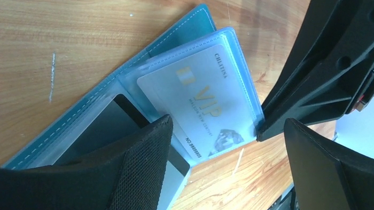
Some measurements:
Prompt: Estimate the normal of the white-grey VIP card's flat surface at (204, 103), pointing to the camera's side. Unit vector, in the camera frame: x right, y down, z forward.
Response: x=0.13, y=0.50, z=-0.86

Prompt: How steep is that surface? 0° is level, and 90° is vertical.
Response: 39°

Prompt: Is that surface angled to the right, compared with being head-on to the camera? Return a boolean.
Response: True

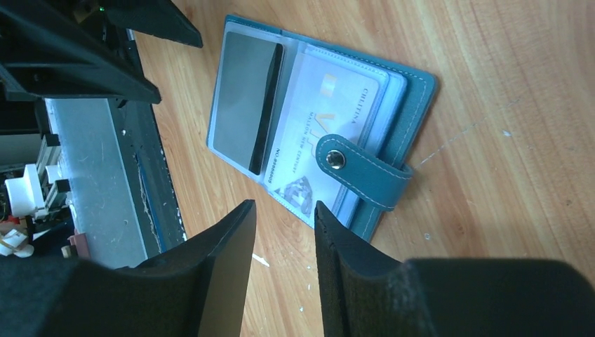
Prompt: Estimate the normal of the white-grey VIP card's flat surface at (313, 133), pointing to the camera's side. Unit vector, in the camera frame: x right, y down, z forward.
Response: x=-0.65, y=0.16, z=-0.74

